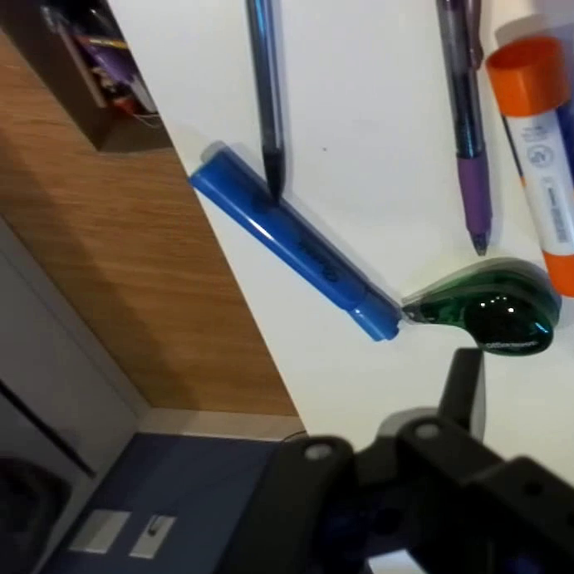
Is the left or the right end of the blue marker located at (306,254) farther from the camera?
right
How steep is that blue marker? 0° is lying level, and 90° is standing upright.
0°
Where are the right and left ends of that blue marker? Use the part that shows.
(397,333) and (203,165)
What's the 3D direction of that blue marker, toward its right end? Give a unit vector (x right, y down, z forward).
[0.73, 0.64, 0.24]
